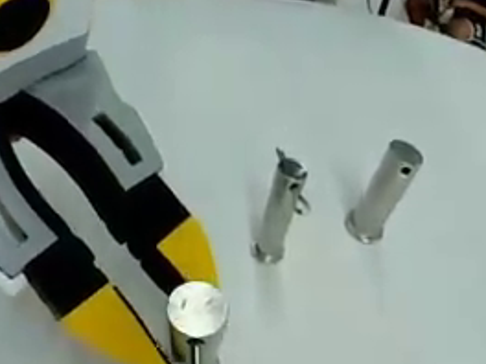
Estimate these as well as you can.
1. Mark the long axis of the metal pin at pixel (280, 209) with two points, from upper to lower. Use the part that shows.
(297, 156) and (262, 262)
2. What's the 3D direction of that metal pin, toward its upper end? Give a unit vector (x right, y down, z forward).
(0.14, -0.71, -0.69)
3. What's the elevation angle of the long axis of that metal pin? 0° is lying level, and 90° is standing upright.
89 degrees
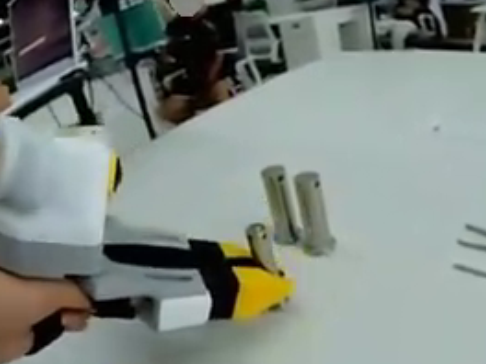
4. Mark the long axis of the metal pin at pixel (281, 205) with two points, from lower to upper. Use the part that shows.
(289, 244) and (272, 165)
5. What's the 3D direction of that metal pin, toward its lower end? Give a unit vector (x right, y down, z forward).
(0.23, 0.89, 0.40)
